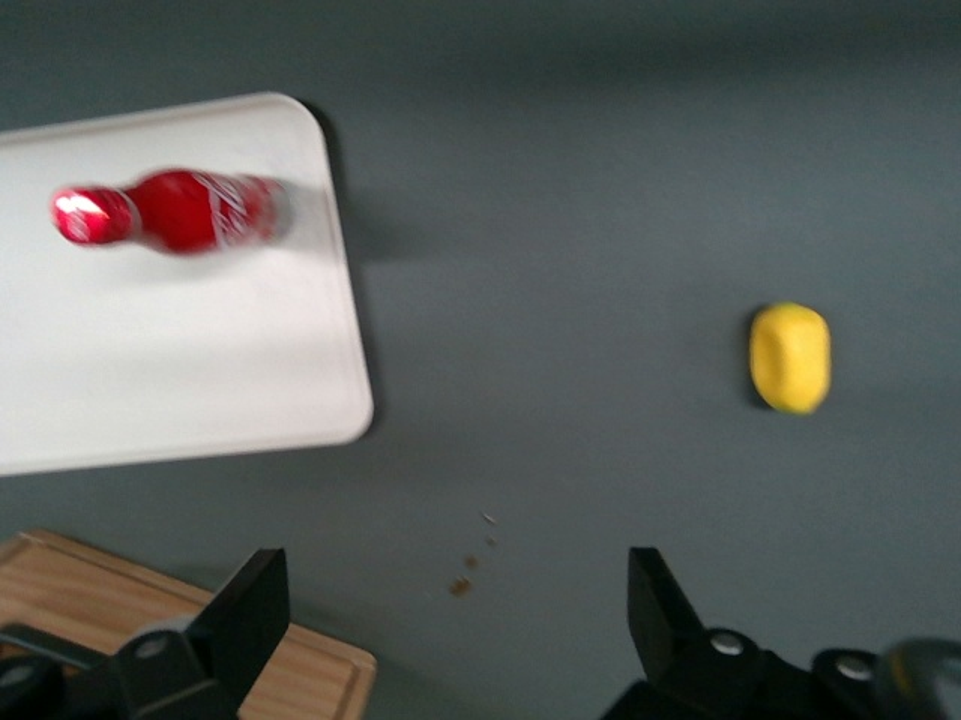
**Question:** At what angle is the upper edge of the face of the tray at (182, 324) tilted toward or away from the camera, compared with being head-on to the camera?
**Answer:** Toward by 13 degrees

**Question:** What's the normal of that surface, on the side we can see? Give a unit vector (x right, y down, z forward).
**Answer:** x=-0.07, y=0.25, z=-0.97

